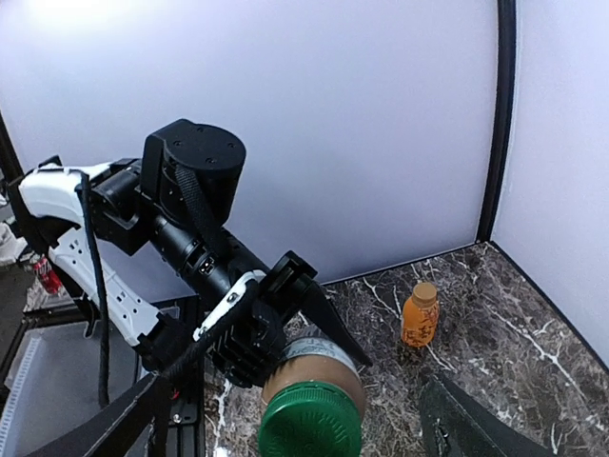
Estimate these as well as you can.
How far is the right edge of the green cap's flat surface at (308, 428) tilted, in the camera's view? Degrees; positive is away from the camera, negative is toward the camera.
-4
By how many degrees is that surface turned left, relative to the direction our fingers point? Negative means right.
7
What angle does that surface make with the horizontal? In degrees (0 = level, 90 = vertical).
50°
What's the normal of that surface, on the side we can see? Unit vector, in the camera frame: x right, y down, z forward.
(-0.08, -0.09, -0.99)
